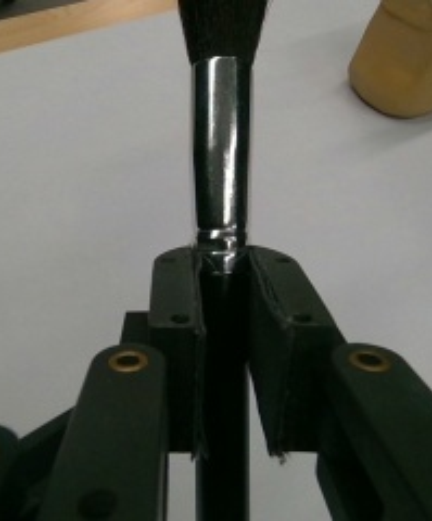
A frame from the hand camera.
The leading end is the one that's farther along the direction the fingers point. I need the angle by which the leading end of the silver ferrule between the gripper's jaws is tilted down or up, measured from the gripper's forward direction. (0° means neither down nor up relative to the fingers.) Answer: 75 degrees up
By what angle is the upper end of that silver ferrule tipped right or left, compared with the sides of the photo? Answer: 1 degree right
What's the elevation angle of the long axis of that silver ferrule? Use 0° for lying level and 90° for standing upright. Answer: 40 degrees
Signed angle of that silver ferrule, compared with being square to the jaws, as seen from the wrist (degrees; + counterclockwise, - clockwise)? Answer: 0
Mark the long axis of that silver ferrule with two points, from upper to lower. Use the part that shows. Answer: (223, 57) and (221, 272)
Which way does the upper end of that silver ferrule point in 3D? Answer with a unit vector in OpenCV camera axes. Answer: (0.01, -1.00, -0.05)
